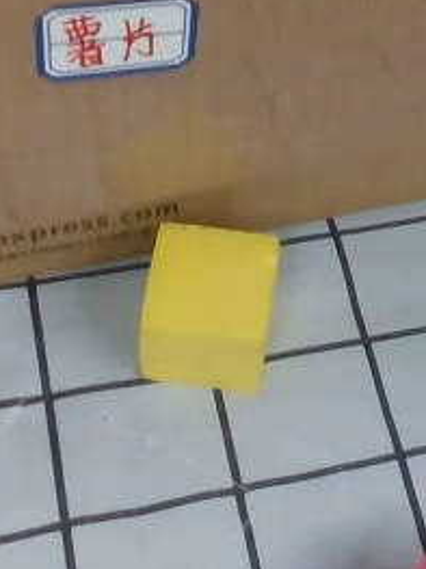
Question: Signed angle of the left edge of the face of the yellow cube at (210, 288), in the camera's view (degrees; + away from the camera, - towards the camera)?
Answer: 0

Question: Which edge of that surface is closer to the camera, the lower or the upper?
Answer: lower

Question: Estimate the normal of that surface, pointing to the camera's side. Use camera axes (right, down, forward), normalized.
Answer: x=0.00, y=-0.46, z=-0.89

